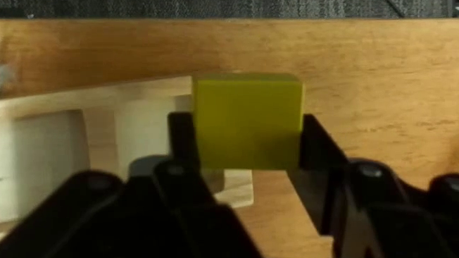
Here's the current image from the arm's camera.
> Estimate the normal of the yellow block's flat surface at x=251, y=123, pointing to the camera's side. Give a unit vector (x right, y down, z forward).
(0.17, 0.27, -0.95)
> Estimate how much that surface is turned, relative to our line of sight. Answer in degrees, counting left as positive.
-12
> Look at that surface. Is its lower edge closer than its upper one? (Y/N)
N
